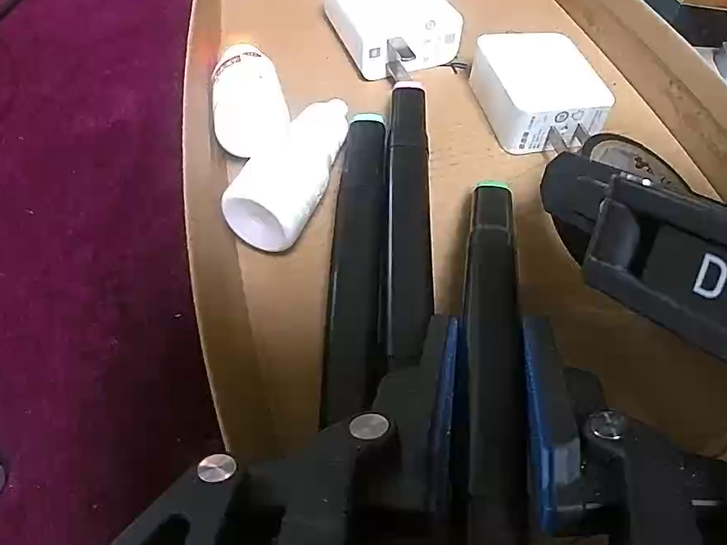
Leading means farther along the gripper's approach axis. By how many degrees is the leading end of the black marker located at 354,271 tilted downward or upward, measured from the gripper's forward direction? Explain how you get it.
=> Ends: upper 366,113; lower 351,428
Axis, lower to upper (right, down, forward): x=0.04, y=-0.88, z=0.48
Fingers: x=0.22, y=-0.40, z=0.89
Result: 38 degrees upward.
